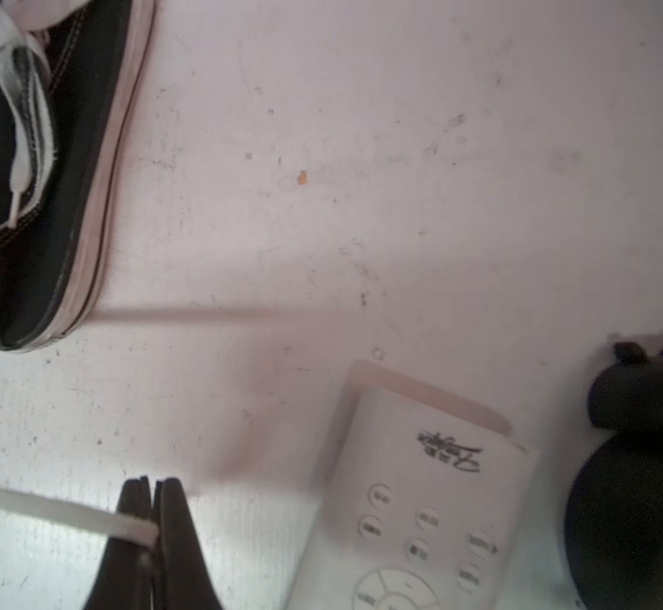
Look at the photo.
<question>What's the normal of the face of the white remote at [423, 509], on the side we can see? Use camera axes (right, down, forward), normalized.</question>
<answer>(0.27, -0.12, -0.96)</answer>
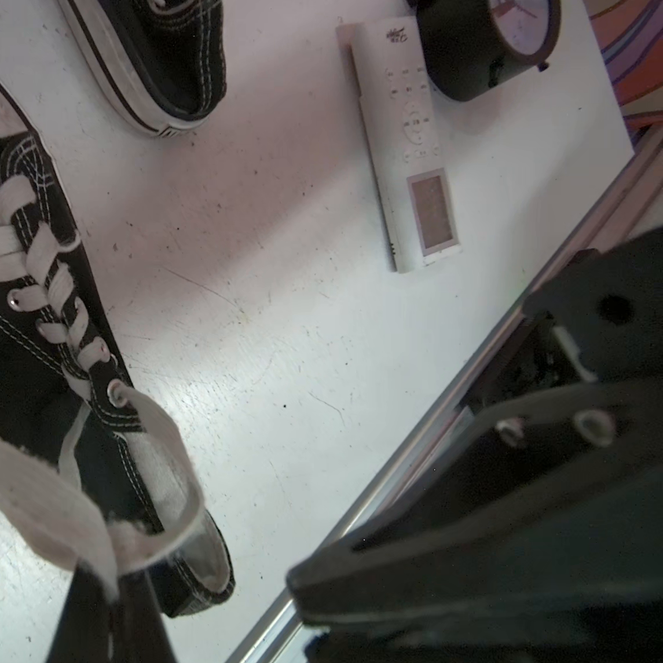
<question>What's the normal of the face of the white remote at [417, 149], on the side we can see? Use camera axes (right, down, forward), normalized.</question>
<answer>(0.74, -0.02, -0.68)</answer>
